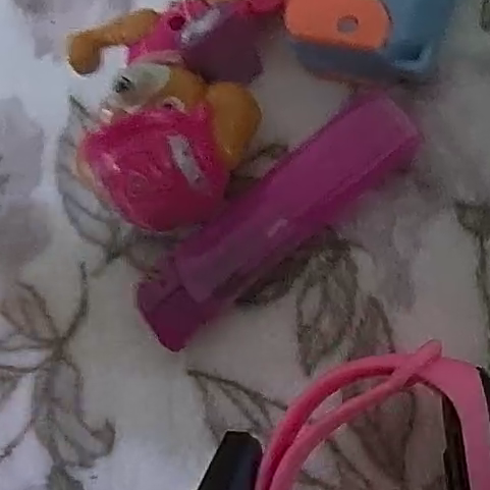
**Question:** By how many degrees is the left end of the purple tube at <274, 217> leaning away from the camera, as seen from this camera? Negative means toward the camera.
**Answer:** 5

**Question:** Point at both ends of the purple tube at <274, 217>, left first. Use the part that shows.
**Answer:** <149, 327> and <404, 111>

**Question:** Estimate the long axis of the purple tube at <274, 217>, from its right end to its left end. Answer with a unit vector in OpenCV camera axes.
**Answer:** x=-0.75, y=0.64, z=0.14

